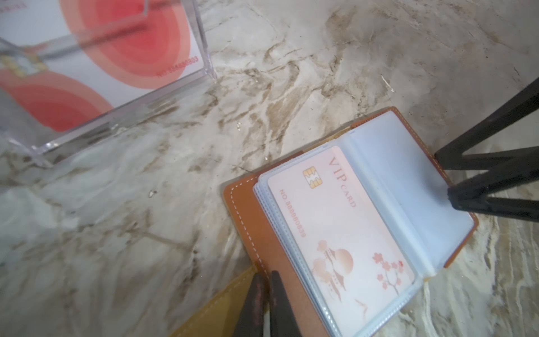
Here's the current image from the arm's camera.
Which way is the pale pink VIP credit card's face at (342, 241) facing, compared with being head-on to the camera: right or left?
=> Right.
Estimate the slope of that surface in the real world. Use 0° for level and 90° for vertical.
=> 2 deg.
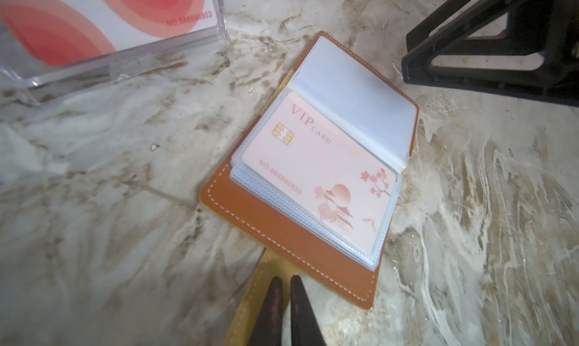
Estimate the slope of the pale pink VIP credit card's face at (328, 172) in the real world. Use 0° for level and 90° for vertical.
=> 2 deg.
